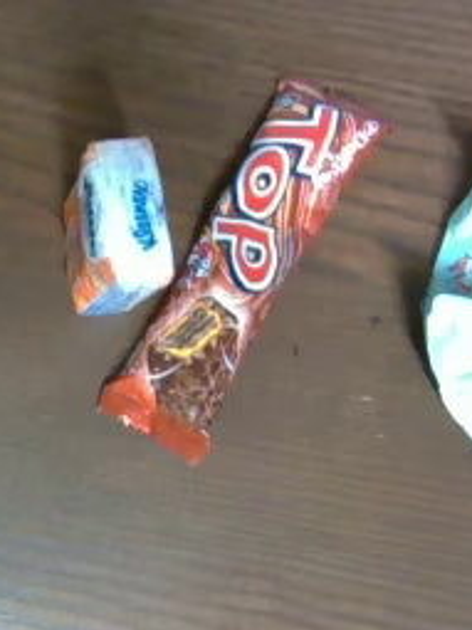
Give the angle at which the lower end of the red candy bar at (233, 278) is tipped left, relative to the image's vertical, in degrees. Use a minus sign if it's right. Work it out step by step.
Ends: lower (142, 437); upper (338, 96)
Result: 30
